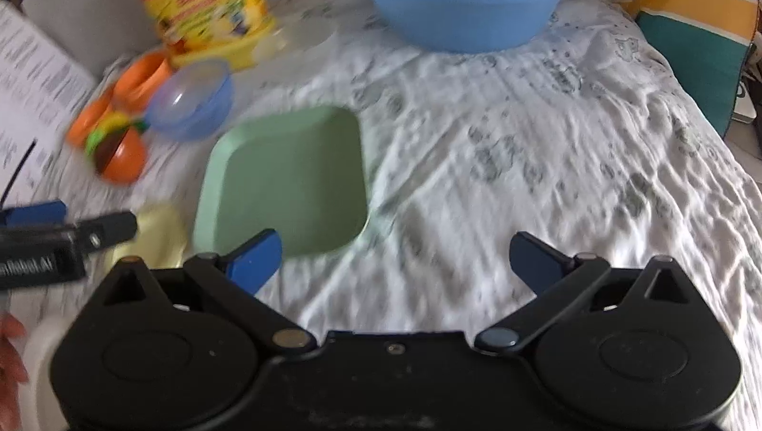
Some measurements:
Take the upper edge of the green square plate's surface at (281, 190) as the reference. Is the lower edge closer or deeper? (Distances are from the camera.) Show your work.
Normal (right, down, forward): (-0.17, -0.47, -0.87)
Result: closer

